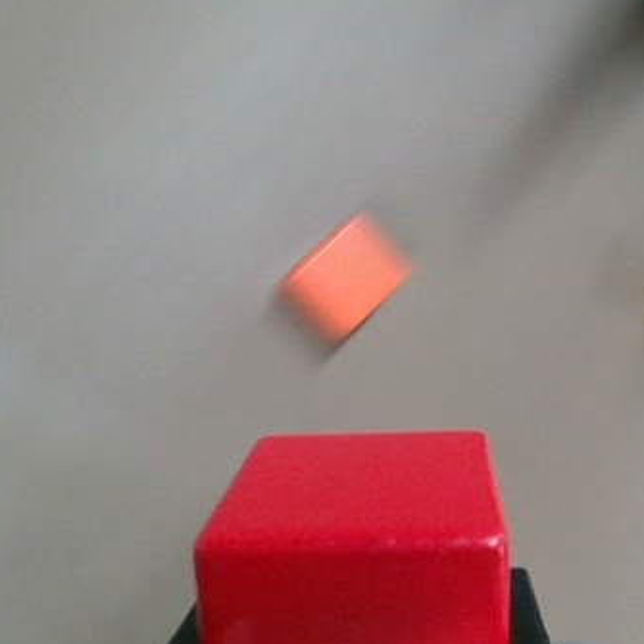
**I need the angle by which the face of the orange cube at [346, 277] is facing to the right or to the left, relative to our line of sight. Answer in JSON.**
{"direction": "right", "degrees": 14}

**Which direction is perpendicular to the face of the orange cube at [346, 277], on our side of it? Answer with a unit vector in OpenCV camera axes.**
(0.22, -0.08, -0.97)

